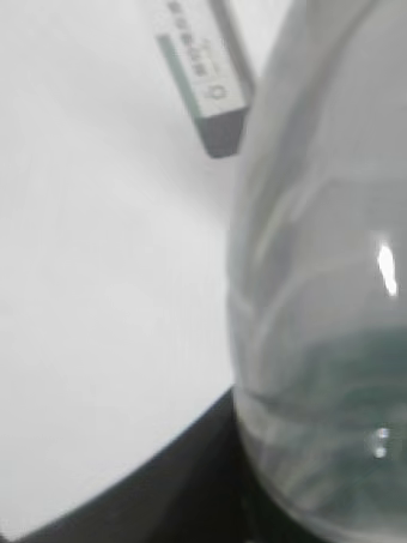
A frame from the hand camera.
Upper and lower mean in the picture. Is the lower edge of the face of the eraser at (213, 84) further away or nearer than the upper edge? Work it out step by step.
Normal (right, down, forward): x=-0.25, y=0.46, z=-0.85
Result: further away

